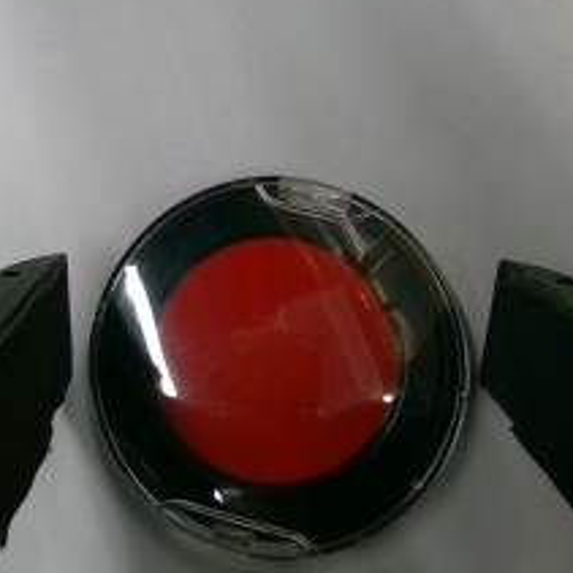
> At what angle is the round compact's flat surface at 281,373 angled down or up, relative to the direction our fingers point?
up by 29 deg
